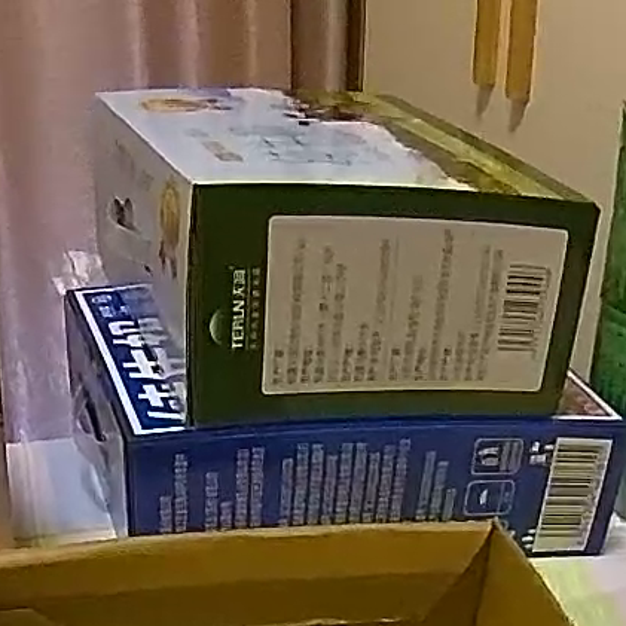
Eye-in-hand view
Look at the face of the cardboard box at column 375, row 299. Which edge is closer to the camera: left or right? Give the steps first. Normal (right, down, forward): x=0.31, y=0.35, z=-0.88
Result: left
